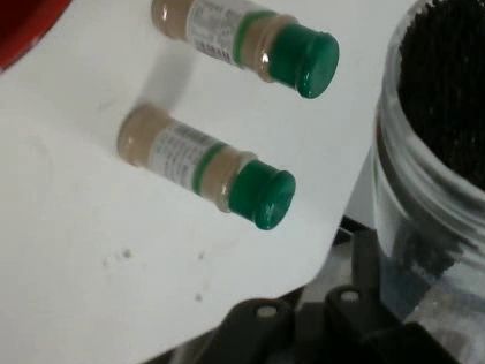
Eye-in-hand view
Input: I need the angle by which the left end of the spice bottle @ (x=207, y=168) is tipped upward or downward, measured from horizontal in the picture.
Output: up by 29°
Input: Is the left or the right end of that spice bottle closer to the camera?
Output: right
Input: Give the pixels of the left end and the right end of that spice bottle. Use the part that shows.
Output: (x=123, y=121) and (x=286, y=211)
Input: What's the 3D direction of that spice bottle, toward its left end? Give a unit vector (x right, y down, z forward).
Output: [-0.79, -0.45, 0.41]
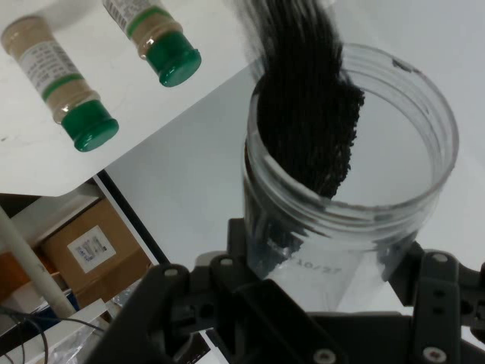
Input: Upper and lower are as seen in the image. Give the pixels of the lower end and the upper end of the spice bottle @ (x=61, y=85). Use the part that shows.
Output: (x=102, y=144) and (x=17, y=21)
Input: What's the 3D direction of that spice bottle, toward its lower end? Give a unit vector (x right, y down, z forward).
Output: [0.57, 0.82, -0.06]
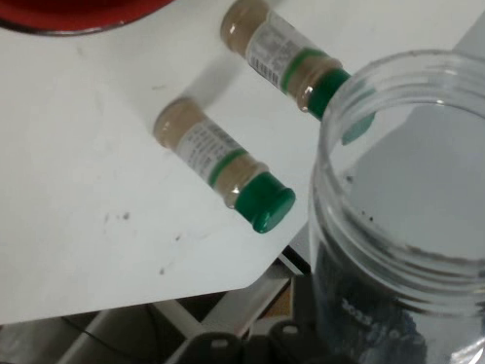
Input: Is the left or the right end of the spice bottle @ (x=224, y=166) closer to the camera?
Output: right
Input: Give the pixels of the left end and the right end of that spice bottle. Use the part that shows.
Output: (x=163, y=109) and (x=281, y=219)
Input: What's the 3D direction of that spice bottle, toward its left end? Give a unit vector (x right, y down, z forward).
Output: [-0.67, -0.63, 0.38]
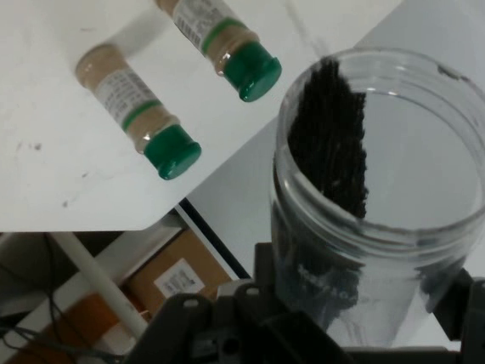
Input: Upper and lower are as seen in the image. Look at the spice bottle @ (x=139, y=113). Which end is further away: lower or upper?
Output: upper
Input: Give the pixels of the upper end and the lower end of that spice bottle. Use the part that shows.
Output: (x=86, y=53) and (x=187, y=168)
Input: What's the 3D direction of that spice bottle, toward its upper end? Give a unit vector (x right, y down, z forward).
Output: [-0.65, -0.73, 0.20]
